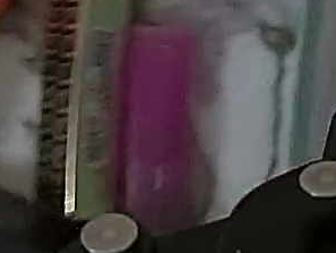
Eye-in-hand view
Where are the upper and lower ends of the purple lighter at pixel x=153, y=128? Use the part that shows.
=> x=159, y=25 and x=152, y=232
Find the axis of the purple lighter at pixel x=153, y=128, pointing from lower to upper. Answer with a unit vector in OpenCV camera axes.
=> (0.06, -1.00, -0.06)
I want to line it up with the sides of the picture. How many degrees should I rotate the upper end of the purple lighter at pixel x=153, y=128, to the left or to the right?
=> Turn it 2 deg left
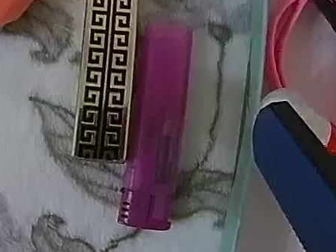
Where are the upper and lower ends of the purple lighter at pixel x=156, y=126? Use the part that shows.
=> x=166, y=22 and x=142, y=228
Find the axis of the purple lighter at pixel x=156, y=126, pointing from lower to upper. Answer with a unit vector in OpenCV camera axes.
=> (0.09, -0.99, 0.05)
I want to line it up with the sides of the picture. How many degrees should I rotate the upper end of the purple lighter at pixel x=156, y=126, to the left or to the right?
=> Turn it 7 deg left
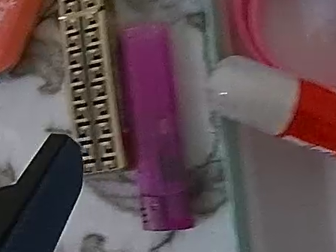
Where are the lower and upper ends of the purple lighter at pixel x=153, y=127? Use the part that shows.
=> x=168, y=230 and x=141, y=24
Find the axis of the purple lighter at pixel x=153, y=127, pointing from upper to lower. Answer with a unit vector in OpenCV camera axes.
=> (0.12, 0.99, -0.12)
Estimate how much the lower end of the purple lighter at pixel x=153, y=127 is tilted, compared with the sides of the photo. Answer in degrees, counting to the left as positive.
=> -7
